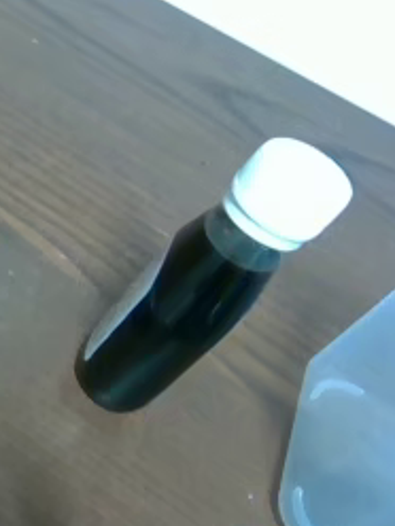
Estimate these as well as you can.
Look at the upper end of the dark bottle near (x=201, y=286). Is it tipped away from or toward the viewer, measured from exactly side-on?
Toward.

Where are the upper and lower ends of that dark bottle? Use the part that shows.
(x=328, y=158) and (x=91, y=397)

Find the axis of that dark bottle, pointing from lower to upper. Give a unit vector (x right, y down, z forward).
x=0.58, y=-0.66, z=-0.48

